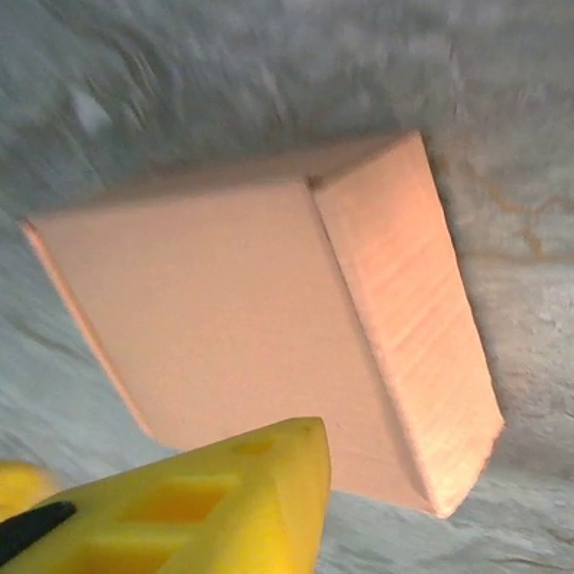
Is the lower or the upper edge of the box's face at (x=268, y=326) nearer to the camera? Upper.
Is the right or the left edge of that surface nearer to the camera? Right.
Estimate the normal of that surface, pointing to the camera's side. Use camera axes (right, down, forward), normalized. [-0.66, 0.48, -0.58]
